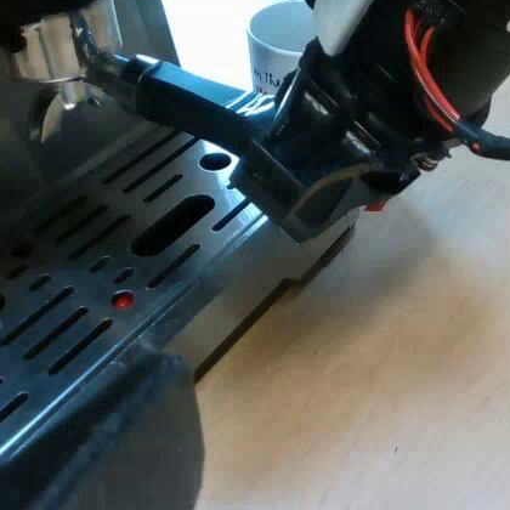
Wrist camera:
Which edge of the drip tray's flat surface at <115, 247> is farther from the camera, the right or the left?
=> Left
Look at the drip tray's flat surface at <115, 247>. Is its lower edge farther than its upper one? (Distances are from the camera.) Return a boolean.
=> False
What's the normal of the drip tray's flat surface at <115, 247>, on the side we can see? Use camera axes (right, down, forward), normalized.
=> (-0.09, -0.73, -0.68)
